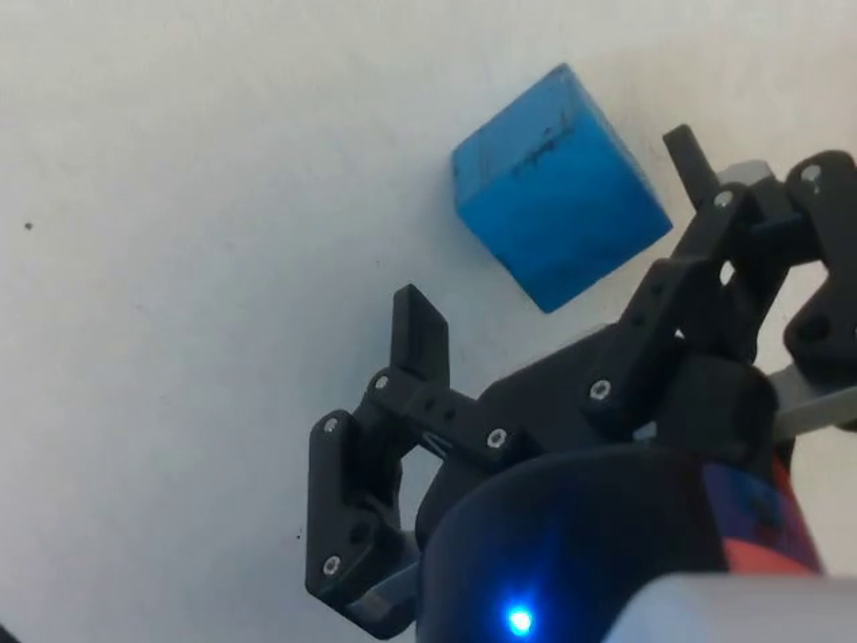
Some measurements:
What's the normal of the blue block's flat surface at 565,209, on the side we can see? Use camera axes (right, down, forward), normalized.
(-0.07, 0.58, -0.81)
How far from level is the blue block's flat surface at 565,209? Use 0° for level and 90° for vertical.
4 deg
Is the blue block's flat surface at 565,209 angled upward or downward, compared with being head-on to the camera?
down
